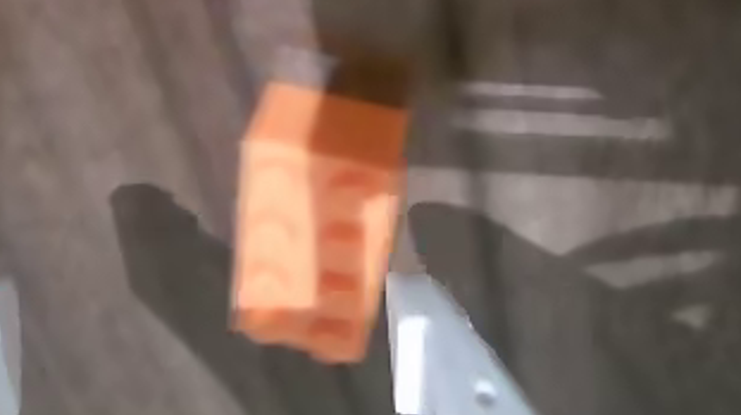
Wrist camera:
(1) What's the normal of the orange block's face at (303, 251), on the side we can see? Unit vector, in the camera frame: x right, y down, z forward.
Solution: x=-0.20, y=0.63, z=-0.75
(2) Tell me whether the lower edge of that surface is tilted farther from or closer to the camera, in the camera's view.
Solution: farther
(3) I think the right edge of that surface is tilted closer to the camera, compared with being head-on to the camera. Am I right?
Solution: yes
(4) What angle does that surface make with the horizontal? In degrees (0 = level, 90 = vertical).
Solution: 4°
